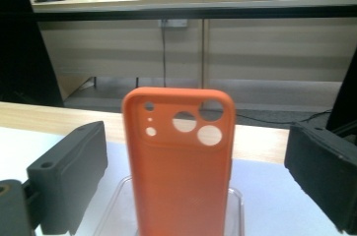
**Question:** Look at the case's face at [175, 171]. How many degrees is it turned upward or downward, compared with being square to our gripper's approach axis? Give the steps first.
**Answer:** Normal (right, down, forward): (-0.17, 0.38, -0.91)
Fingers: (-0.01, -0.30, 0.96)
Result: 5° downward.

